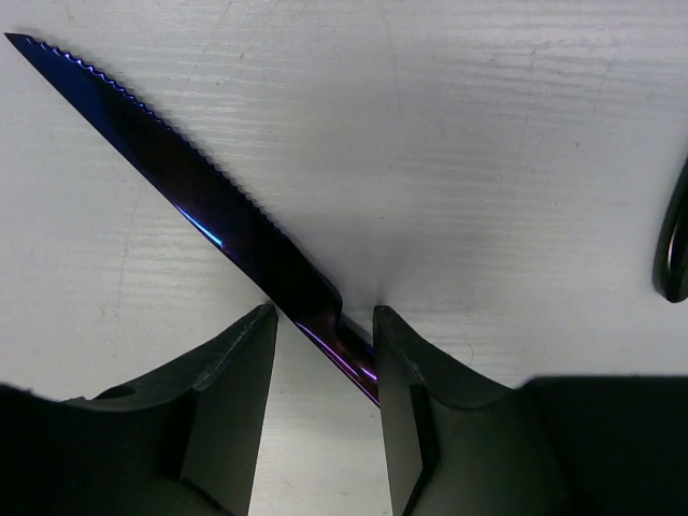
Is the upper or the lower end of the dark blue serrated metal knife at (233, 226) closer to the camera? upper
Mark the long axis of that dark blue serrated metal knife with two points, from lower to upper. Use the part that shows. (392, 386) and (26, 18)
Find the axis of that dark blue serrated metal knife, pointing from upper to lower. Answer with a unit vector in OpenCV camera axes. x=0.62, y=0.69, z=0.36
